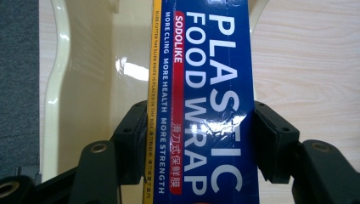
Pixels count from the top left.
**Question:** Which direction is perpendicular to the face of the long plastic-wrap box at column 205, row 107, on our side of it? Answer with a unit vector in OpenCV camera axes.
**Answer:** x=0.11, y=-0.20, z=-0.97

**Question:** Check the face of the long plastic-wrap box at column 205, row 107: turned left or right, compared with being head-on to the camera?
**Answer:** Right

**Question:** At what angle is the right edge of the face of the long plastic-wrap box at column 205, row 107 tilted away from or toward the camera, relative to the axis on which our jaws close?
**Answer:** Away from the camera by 7°

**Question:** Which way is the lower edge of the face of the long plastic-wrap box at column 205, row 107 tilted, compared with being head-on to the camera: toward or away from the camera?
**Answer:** Toward the camera

